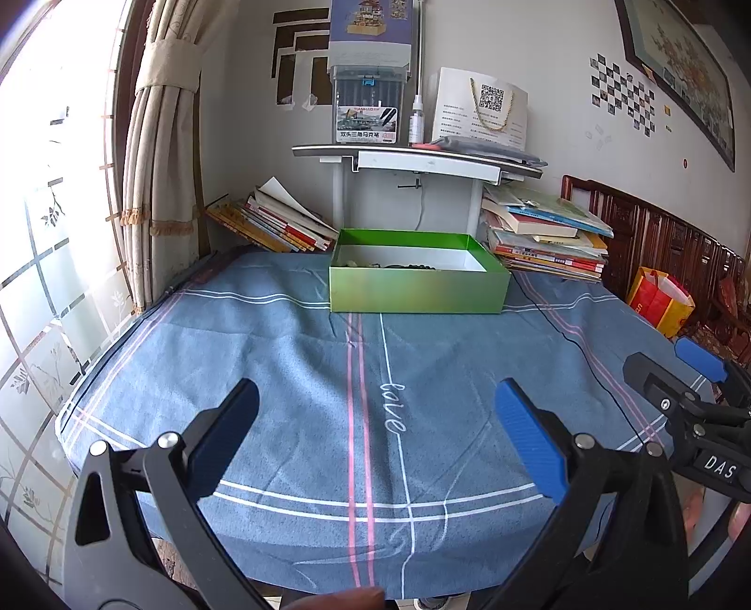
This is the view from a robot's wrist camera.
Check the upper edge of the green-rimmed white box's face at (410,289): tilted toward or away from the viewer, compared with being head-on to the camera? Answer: toward
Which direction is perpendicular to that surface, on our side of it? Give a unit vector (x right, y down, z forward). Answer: [0.04, 0.50, -0.86]
